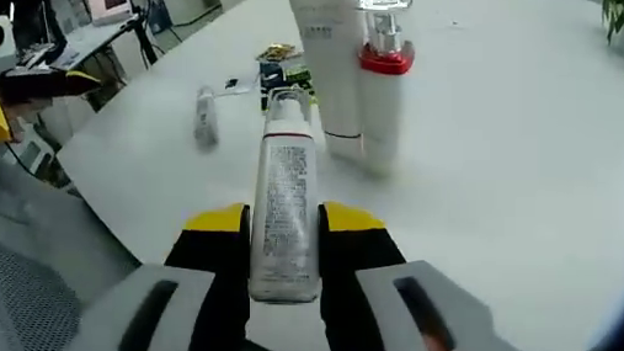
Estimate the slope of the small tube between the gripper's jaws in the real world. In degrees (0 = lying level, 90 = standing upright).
0 deg
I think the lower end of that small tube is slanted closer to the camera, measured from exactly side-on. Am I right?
yes
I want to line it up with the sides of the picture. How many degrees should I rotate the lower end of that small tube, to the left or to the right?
turn it 2 deg to the right
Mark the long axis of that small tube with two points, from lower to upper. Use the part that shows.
(281, 302) and (289, 88)
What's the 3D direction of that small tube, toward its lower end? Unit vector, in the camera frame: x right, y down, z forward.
(0.04, 0.81, -0.59)
